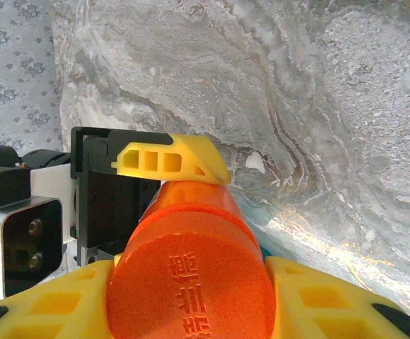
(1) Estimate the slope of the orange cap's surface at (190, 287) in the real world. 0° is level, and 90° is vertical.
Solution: 48°
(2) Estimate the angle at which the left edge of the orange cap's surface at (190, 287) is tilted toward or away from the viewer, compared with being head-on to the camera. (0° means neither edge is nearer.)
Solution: 0°
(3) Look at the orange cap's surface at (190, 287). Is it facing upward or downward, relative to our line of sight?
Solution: down
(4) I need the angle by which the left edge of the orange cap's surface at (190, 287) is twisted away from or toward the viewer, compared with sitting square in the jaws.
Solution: away by 1°
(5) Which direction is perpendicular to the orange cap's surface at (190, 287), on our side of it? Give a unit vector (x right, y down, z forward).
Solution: [0.05, 0.11, -0.99]
